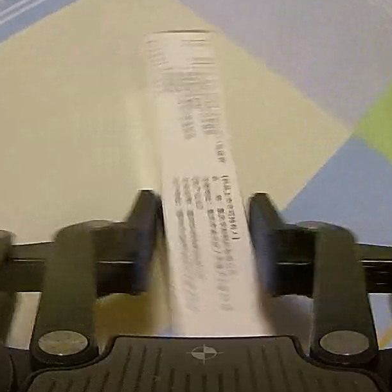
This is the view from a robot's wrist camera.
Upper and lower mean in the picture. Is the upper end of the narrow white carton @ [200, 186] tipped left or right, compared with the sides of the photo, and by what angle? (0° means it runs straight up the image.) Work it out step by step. Ends: upper [180, 30]; lower [220, 341]
Result: left by 7°
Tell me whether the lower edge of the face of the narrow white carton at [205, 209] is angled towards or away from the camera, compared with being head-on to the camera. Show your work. Normal (right, down, forward): x=-0.02, y=-0.36, z=-0.93
Result: towards the camera
